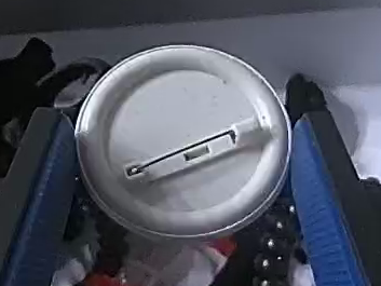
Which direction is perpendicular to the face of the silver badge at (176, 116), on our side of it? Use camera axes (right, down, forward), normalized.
(-0.02, -0.23, -0.97)
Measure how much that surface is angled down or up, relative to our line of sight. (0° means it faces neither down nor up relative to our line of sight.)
up by 16°
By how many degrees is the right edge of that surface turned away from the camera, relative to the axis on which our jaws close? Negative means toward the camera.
-2
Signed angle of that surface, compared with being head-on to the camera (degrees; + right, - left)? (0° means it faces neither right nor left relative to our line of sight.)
-3
